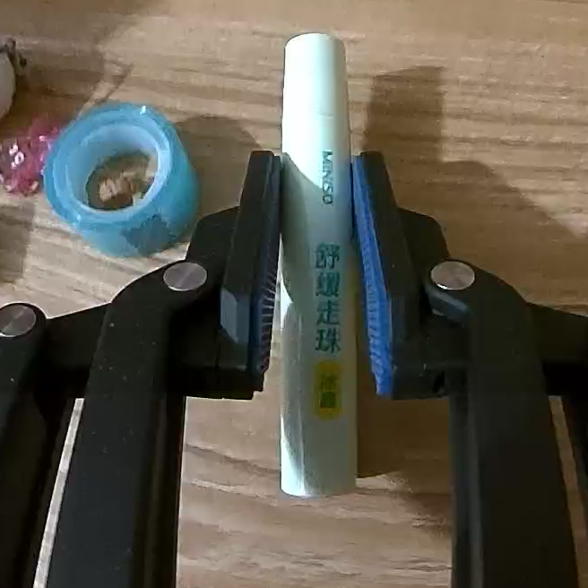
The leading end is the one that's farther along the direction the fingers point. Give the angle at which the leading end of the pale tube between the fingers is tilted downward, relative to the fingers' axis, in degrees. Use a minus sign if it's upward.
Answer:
-50
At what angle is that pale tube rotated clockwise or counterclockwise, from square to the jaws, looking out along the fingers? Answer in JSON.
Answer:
{"direction": "CCW", "degrees": 1}
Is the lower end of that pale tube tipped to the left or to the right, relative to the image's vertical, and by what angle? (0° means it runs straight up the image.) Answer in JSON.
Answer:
{"direction": "right", "degrees": 1}
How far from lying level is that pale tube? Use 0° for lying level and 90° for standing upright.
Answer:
17°
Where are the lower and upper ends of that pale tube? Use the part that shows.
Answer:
(322, 496) and (312, 34)
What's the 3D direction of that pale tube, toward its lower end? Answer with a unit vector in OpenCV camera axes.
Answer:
(0.01, 1.00, 0.03)
